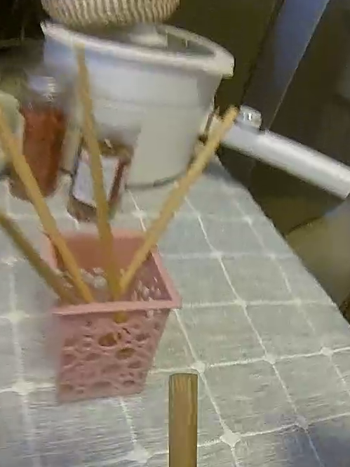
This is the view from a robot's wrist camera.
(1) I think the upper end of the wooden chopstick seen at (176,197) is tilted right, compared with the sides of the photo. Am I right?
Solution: yes
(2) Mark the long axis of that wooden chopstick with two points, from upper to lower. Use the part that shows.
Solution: (237,107) and (119,291)
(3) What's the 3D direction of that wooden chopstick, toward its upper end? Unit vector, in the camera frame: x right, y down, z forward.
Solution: x=0.52, y=-0.85, z=0.03
